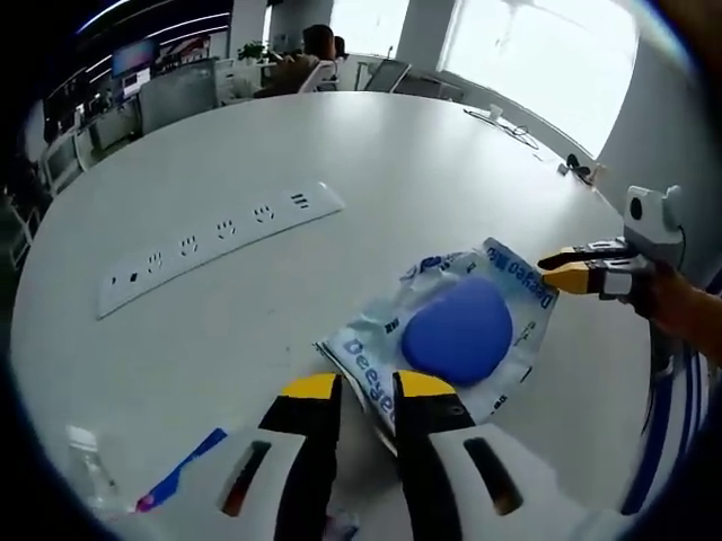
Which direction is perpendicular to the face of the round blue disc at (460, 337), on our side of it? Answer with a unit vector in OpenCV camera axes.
[0.16, -0.60, -0.79]

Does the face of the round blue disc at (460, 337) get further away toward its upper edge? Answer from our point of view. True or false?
True

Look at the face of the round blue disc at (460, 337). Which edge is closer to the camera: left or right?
Left

